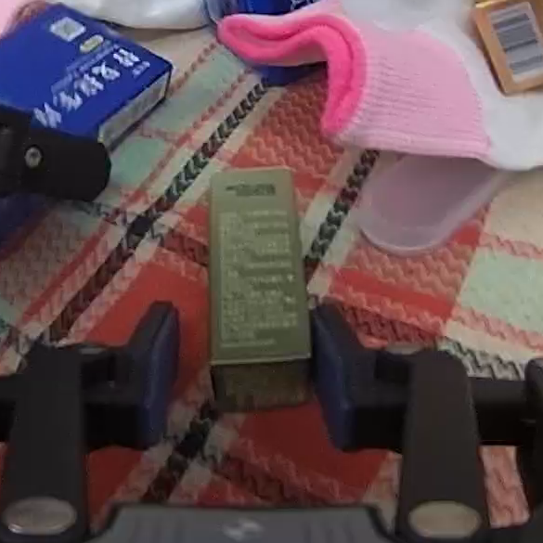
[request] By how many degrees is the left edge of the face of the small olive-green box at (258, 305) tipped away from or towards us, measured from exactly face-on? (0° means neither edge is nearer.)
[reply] 3° away from us.
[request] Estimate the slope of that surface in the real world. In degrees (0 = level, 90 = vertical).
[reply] 3°.
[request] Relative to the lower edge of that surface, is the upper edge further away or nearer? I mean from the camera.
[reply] Further away.
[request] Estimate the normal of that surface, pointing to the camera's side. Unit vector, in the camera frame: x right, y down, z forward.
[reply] (-0.03, -0.62, -0.78)
